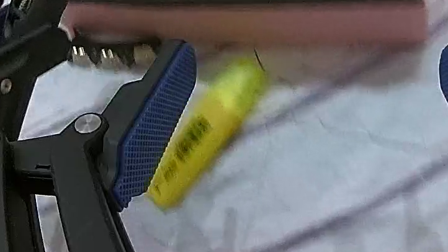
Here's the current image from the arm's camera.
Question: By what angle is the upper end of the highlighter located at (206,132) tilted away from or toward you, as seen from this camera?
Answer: toward by 8°

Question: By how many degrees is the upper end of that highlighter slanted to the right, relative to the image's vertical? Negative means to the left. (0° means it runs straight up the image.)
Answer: 37

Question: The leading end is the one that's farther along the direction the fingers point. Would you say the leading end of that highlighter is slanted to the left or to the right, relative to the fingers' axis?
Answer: right

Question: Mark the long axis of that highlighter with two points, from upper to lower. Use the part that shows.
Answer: (258,60) and (153,202)

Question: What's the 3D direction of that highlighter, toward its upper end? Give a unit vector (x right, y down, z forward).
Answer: (0.58, -0.81, -0.09)

